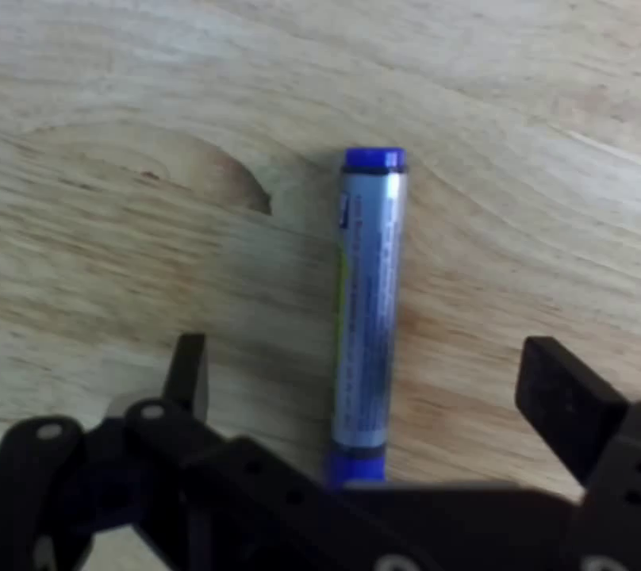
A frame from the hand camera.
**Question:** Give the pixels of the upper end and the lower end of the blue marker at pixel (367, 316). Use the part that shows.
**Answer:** (374, 147) and (359, 489)

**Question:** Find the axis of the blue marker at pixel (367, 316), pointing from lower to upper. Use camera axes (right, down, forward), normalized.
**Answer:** [0.02, -0.97, -0.23]

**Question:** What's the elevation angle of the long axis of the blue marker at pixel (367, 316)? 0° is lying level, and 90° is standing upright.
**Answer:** 0 degrees

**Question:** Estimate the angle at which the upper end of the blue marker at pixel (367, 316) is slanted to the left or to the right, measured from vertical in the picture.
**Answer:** to the right by 2 degrees

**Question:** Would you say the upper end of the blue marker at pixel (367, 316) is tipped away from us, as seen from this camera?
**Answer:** no

